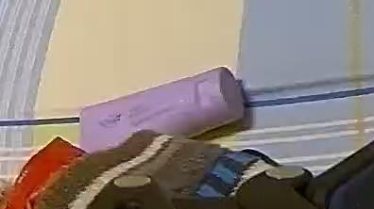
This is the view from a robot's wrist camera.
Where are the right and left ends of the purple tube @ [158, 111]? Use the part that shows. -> [243, 93] and [76, 130]
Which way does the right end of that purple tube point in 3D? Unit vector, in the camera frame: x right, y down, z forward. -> [0.83, -0.19, -0.52]
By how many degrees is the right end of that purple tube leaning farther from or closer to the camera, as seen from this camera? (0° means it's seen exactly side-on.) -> 34° closer to the camera
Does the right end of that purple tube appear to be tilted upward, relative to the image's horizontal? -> Yes
